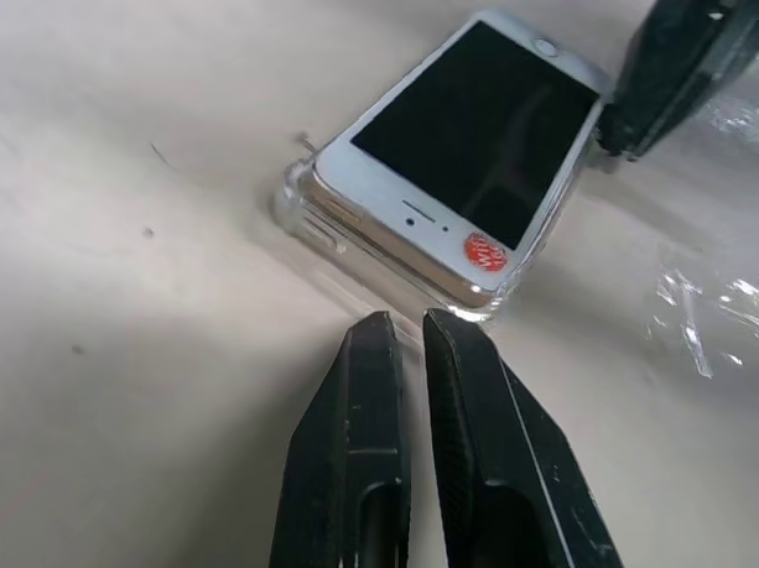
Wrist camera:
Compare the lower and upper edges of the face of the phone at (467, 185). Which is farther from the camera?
the upper edge

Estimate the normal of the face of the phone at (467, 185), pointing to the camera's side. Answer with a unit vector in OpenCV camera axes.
[0.29, -0.54, -0.79]

